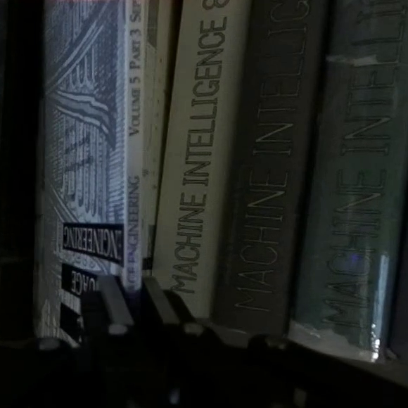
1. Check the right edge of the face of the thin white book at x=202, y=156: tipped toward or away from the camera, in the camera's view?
Toward.
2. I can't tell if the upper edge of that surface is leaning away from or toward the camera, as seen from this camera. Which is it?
Away.
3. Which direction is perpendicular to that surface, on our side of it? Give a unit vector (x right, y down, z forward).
(-0.32, -0.10, -0.94)
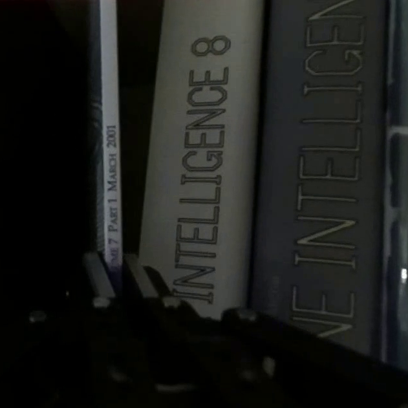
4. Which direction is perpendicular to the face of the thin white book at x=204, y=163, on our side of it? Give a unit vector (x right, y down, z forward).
(-0.05, -0.21, -0.98)
